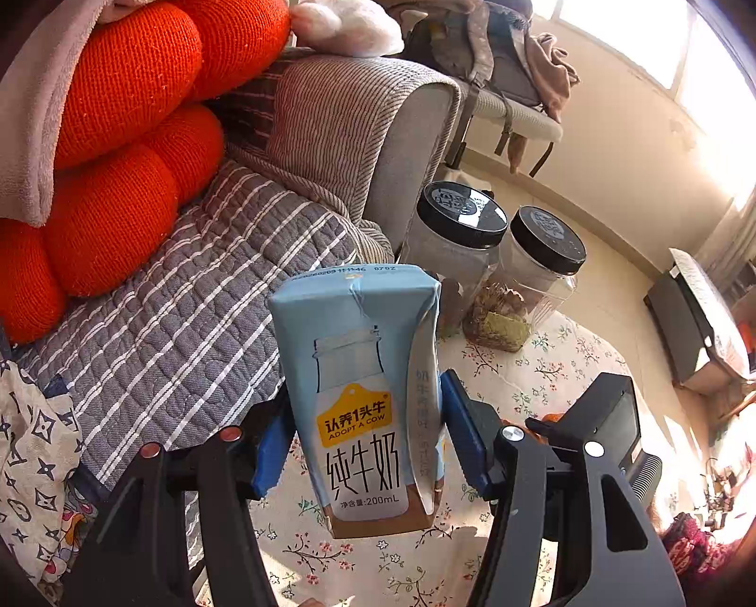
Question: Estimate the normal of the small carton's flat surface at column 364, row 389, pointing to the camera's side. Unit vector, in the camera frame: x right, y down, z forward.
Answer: (0.14, 0.17, -0.97)

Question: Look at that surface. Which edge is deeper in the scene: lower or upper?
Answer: lower

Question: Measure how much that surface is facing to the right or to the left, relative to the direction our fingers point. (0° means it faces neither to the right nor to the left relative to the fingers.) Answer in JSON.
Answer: {"direction": "right", "degrees": 6}

